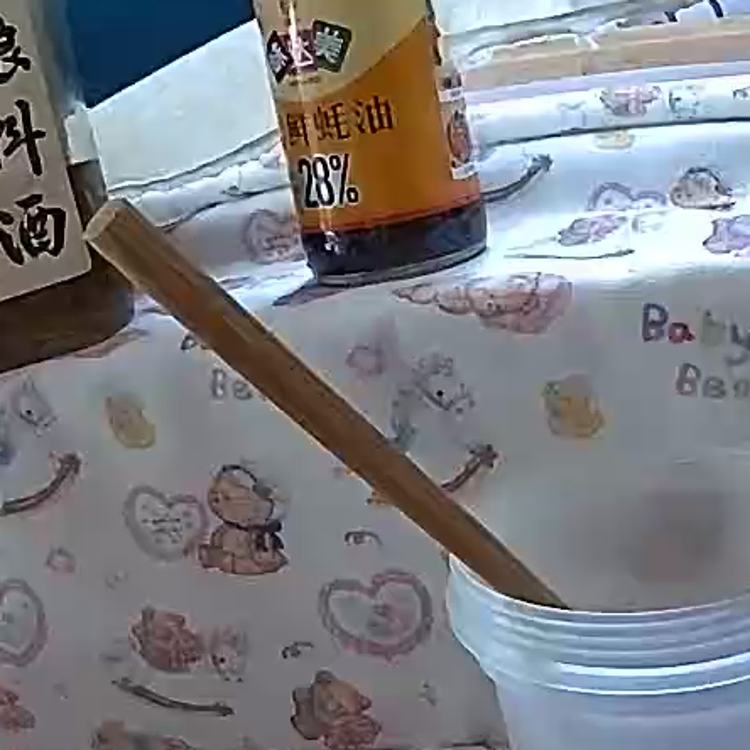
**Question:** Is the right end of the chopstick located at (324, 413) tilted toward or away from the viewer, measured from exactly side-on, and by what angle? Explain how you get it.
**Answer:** Ends: right (552, 615); left (98, 212)
Axis, left to right (right, down, forward): (0.59, 0.57, 0.57)
Result: Away by 38°

